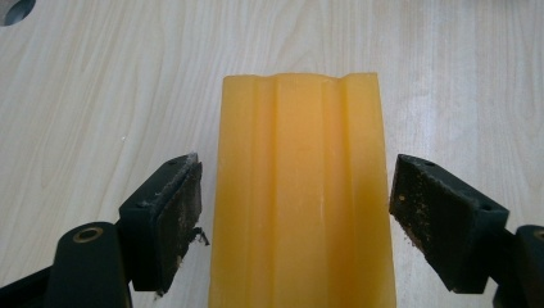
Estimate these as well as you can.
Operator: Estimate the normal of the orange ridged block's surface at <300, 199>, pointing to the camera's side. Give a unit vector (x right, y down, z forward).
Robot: x=-0.05, y=-0.24, z=-0.97
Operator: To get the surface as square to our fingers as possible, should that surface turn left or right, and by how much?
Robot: turn it right by 4 degrees
